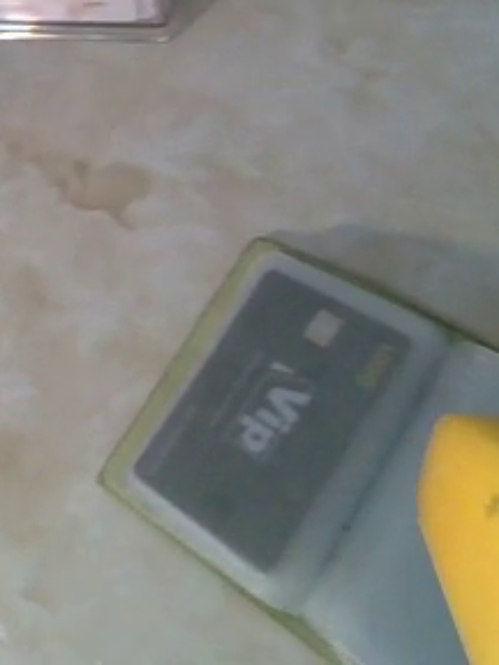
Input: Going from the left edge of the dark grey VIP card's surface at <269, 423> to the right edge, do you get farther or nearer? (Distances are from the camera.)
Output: Nearer.
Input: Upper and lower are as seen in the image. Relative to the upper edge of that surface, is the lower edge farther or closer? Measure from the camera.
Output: Closer.
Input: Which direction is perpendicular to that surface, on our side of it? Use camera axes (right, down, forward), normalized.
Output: (-0.24, -0.36, -0.90)
